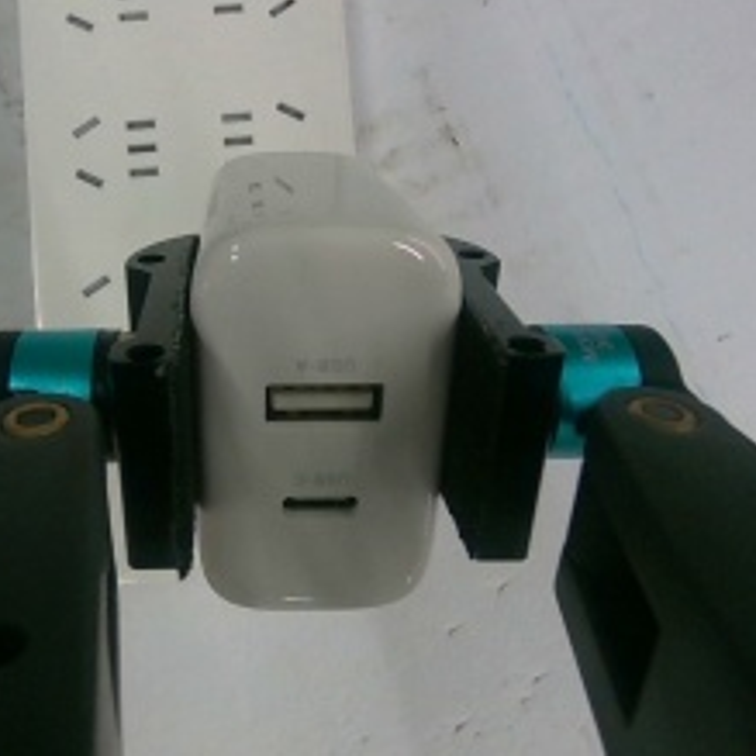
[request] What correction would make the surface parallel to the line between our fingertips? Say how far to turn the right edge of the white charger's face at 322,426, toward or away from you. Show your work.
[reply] Normal (right, down, forward): x=0.17, y=0.37, z=-0.91
Line between the fingertips: x=0.98, y=0.00, z=0.18
Result: 0 deg
